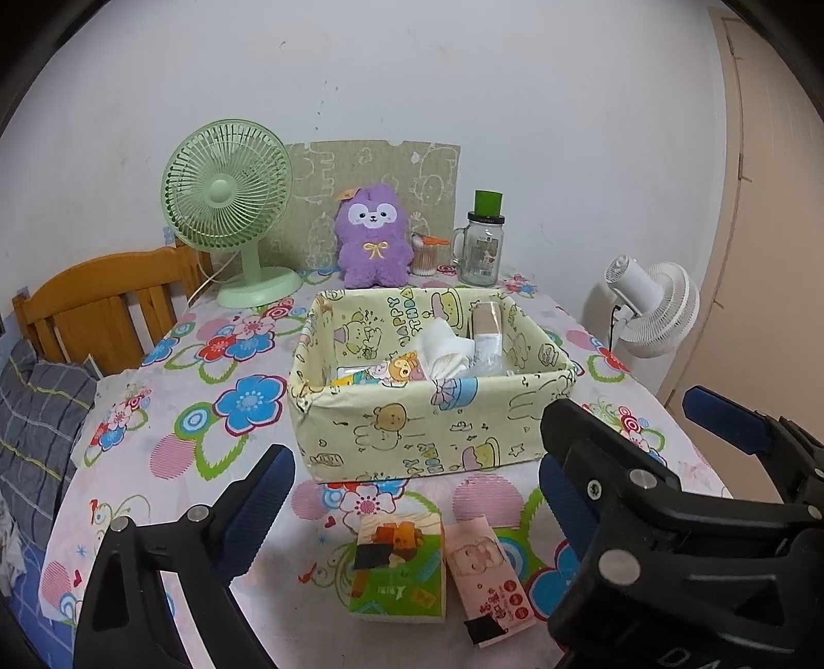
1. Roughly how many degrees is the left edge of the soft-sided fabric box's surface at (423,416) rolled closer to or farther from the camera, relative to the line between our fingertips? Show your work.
Normal (right, down, forward): x=0.18, y=0.51, z=-0.84
Line between the fingertips: x=1.00, y=0.01, z=0.00
Result: closer by 10 deg
